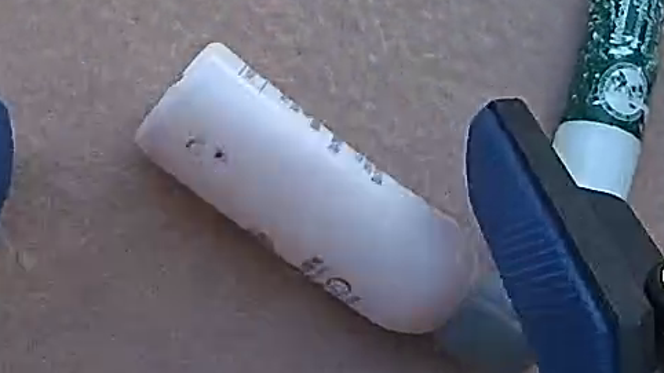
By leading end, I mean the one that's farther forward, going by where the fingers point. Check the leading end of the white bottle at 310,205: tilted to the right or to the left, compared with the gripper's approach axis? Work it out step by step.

Ends: left 167,90; right 457,314
Axis, right to left (right, down, forward): x=-0.77, y=-0.61, z=-0.18
Fingers: x=-0.11, y=-0.59, z=0.80
Result: to the left

